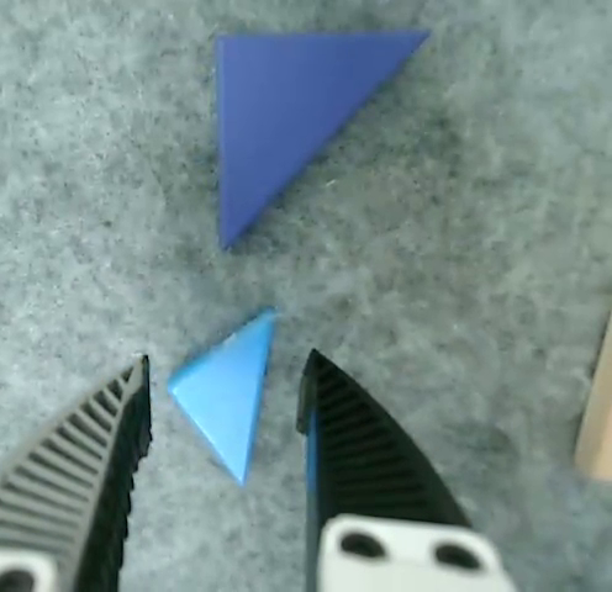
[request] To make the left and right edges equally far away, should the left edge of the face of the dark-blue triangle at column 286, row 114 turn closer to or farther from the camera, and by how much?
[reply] turn it farther from the camera by 5°
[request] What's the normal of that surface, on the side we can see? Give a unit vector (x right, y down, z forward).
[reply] [0.12, 0.22, -0.97]
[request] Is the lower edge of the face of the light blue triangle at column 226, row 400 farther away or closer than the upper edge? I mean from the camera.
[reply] farther away
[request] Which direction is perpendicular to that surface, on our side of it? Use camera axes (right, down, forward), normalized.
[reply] [0.11, 0.17, -0.98]
